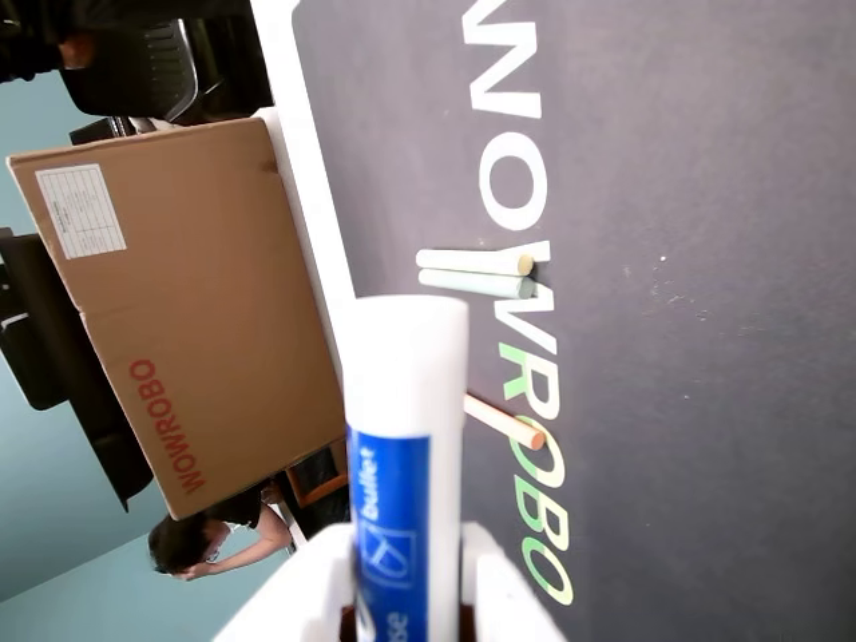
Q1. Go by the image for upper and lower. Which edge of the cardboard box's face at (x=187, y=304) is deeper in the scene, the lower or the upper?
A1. Lower

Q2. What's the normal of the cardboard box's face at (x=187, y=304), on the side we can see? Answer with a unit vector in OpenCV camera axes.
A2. x=0.54, y=0.24, z=-0.81

